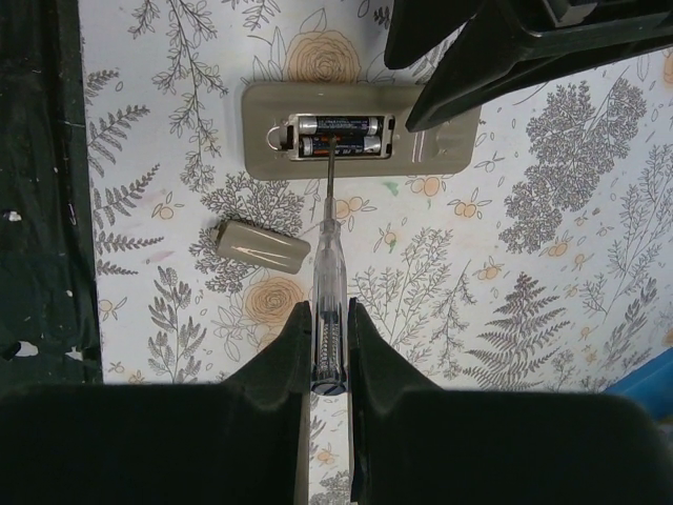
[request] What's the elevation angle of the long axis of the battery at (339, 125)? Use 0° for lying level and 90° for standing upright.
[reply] 0°
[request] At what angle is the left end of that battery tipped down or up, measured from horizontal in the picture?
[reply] up by 2°
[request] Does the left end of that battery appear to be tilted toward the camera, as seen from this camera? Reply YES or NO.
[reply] YES
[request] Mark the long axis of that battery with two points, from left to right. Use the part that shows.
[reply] (298, 123) and (380, 127)
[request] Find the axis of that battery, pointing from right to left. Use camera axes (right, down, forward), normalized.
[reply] [-0.97, 0.04, -0.24]
